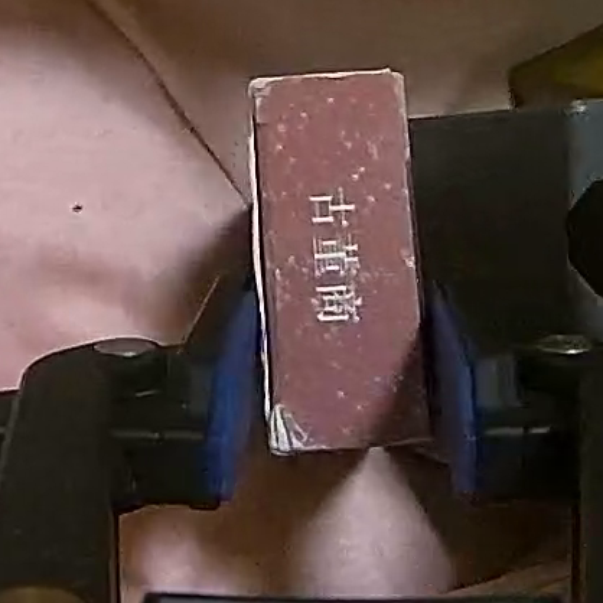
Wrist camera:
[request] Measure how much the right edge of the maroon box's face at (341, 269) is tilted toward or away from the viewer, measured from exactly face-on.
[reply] 4° away from the viewer
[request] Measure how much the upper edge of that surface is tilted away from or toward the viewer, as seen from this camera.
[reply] 3° away from the viewer
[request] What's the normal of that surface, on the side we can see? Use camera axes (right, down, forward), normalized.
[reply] x=0.03, y=-0.02, z=-1.00
